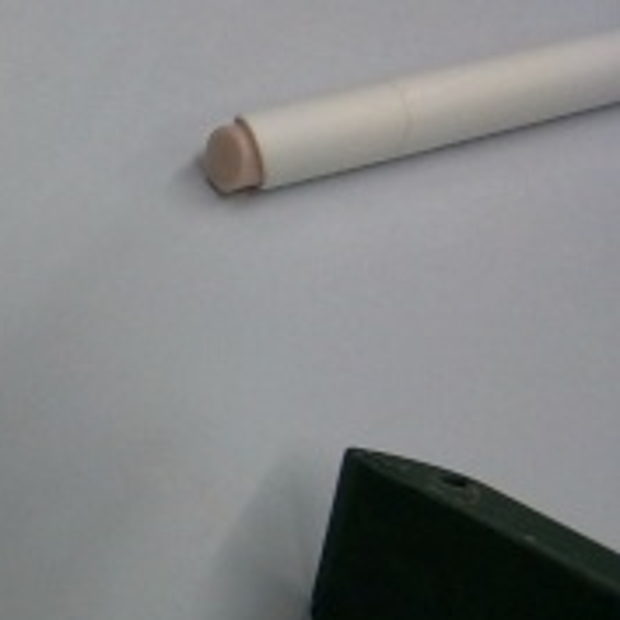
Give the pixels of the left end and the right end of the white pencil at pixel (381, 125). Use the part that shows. (204, 165) and (618, 69)
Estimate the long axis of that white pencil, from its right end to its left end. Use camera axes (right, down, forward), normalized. x=-0.77, y=0.20, z=-0.61
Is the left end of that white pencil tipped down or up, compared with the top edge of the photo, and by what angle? 13° down
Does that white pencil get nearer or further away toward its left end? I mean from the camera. nearer
